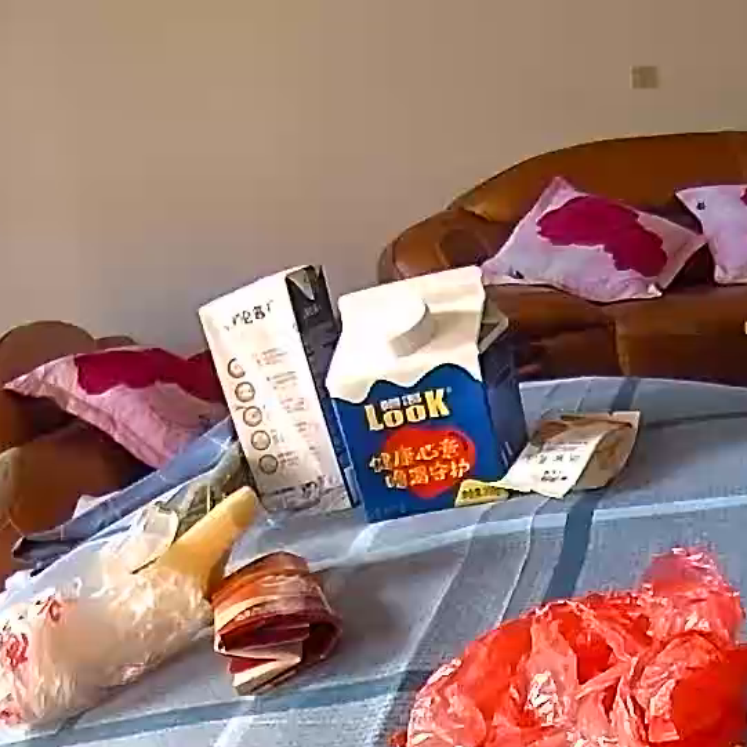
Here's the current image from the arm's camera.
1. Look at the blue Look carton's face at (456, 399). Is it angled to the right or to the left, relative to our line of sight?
Left
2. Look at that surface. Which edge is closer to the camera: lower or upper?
Upper
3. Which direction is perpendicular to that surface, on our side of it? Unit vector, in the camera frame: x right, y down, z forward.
x=-0.29, y=0.25, z=-0.92
